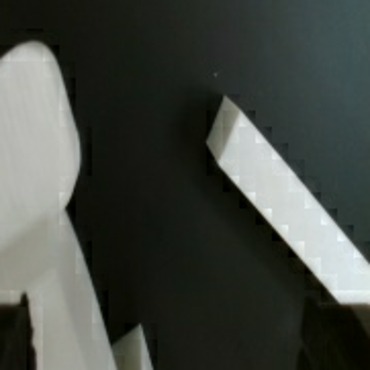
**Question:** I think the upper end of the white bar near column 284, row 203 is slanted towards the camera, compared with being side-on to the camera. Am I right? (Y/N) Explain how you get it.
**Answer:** Ends: upper column 214, row 122; lower column 369, row 300
Axis, lower to upper (right, down, forward): [-0.81, -0.49, -0.32]
Result: Y

